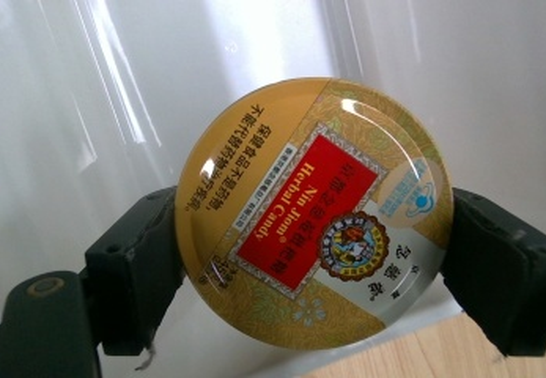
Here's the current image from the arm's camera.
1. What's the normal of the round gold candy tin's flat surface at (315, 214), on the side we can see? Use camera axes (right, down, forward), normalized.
x=-0.03, y=0.19, z=-0.98
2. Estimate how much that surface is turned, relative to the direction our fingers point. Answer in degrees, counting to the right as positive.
0
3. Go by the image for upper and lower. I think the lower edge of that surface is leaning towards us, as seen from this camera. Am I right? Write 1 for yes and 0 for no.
0
